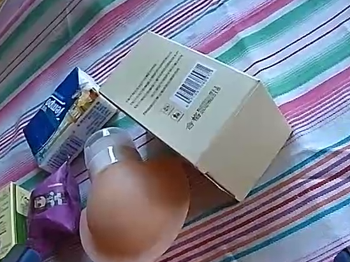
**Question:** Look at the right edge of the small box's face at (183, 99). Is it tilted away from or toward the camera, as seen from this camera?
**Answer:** Toward.

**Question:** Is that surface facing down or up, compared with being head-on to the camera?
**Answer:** Up.

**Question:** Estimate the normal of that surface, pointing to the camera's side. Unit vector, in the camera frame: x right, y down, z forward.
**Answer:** x=-0.53, y=-0.43, z=-0.73

